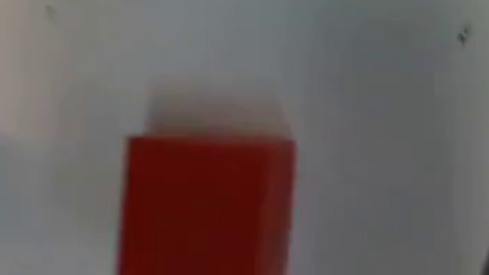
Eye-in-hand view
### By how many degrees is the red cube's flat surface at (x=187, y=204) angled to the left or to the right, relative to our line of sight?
18 degrees left

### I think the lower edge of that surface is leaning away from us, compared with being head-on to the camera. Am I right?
yes

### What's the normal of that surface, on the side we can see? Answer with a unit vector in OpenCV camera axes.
(-0.25, 0.08, -0.97)

